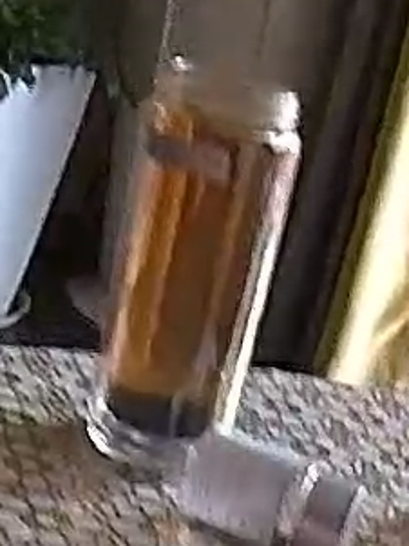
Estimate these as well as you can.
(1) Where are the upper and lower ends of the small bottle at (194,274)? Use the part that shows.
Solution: (240,74) and (144,475)
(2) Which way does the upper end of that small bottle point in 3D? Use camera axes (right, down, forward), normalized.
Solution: x=0.23, y=-0.92, z=-0.33
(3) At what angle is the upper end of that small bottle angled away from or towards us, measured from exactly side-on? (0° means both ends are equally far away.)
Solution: 20° towards
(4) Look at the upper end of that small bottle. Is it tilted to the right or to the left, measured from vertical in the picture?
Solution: right
